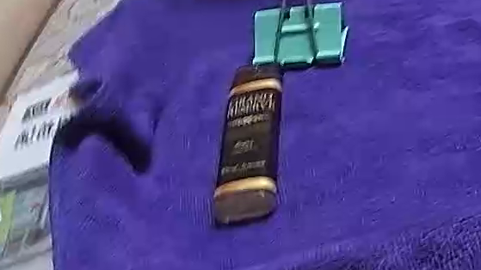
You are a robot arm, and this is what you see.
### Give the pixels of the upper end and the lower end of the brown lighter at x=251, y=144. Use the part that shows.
x=262, y=63 and x=243, y=226

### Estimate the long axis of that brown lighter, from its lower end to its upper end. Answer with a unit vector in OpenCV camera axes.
[0.09, -0.69, 0.72]

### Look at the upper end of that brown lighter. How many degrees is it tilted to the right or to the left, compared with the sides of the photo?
Right by 7 degrees.

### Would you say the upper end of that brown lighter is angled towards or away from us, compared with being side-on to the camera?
Away.

